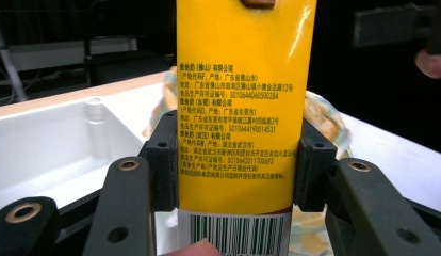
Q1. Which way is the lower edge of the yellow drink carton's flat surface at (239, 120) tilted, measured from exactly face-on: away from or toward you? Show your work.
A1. Normal (right, down, forward): [0.02, 0.18, -0.98]
Result: away

